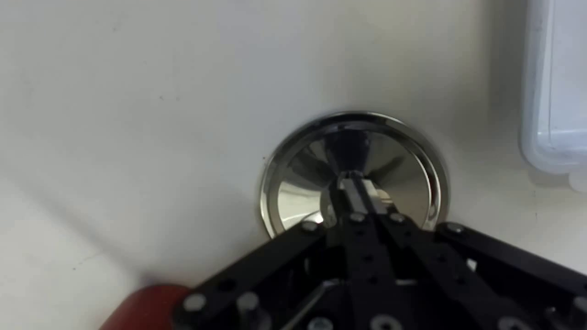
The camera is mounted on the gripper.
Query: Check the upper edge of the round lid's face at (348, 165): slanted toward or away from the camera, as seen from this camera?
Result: Toward
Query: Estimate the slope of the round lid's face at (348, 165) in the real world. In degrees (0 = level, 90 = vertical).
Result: 2°
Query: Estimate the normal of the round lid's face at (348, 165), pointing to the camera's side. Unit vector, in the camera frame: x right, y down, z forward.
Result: [-0.09, 0.29, -0.95]
